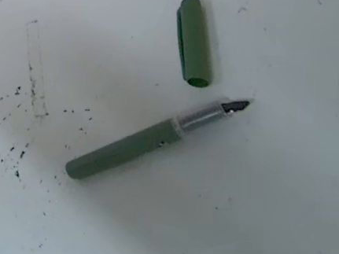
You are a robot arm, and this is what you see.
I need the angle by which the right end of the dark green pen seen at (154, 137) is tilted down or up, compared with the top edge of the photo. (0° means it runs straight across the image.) Up by 23°
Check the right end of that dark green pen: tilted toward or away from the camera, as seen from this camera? Toward the camera
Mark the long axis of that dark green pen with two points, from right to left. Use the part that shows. (247, 97) and (67, 174)
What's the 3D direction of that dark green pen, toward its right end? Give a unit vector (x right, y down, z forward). [0.86, -0.44, -0.25]
